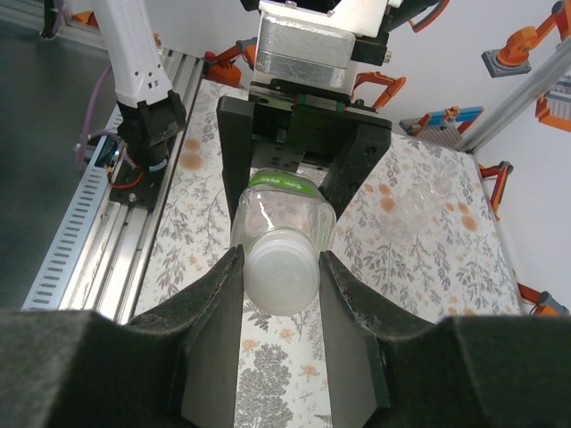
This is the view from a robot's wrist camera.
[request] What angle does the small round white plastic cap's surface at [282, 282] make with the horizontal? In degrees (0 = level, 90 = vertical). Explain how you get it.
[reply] Normal (right, down, forward): (0.00, 0.23, -0.97)
Up: (0.29, -0.51, -0.81)
Result: 48°
